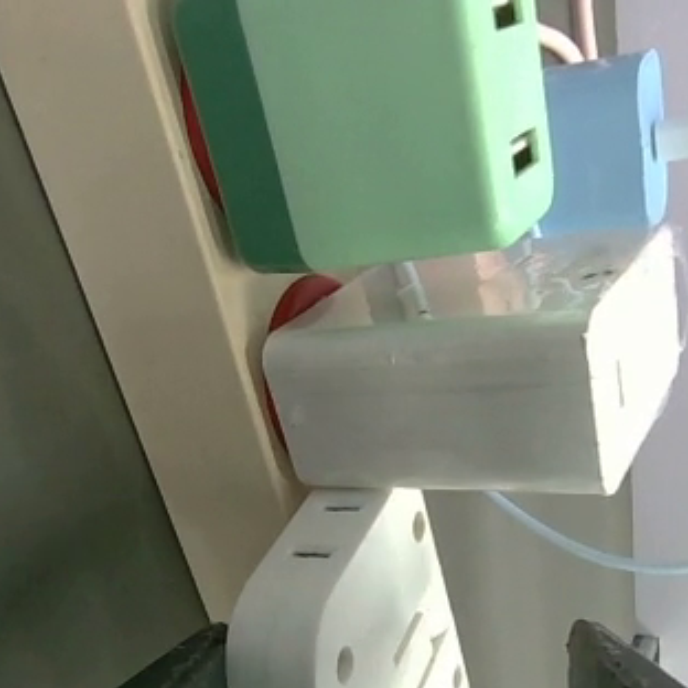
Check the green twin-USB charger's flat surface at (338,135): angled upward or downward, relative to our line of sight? Downward.
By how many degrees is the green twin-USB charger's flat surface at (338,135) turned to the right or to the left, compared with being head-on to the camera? 26° to the left.
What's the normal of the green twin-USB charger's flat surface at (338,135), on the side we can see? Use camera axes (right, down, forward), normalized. (-0.43, 0.36, -0.83)
